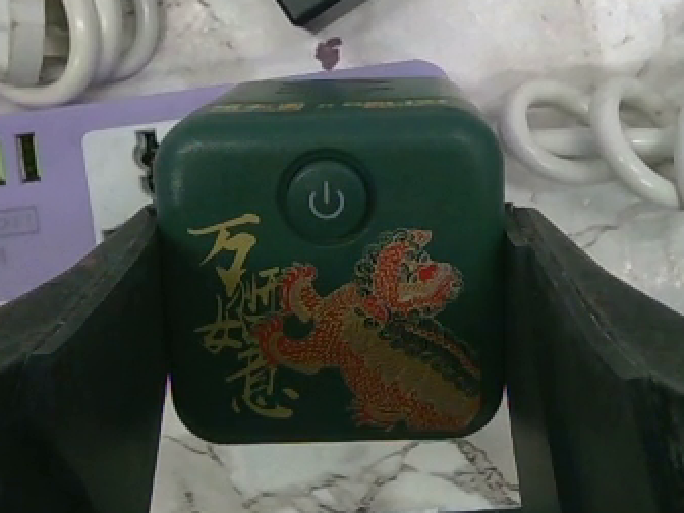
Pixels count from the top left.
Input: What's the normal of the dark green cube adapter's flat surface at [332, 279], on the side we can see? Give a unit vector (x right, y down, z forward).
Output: (-0.04, 0.24, -0.97)
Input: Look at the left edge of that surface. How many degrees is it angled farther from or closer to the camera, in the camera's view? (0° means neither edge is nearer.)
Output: farther by 3 degrees
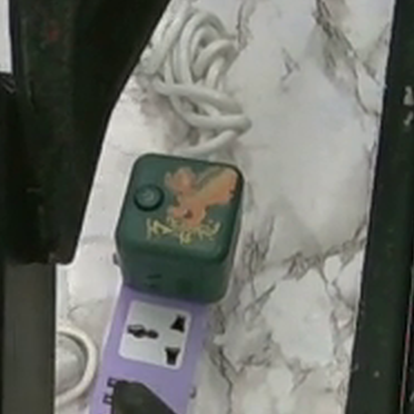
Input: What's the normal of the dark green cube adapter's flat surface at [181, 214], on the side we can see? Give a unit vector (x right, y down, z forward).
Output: (0.01, -0.44, -0.90)
